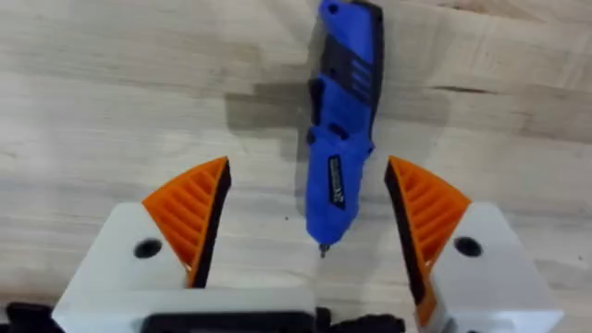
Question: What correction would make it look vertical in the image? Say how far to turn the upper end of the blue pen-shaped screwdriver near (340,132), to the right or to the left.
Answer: turn it 8° to the left

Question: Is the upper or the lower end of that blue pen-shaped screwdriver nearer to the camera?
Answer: the upper end

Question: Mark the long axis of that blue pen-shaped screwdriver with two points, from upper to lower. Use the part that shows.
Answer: (359,0) and (323,255)

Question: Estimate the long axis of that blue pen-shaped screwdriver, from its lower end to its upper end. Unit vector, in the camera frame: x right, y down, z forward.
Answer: (0.08, -0.91, -0.41)

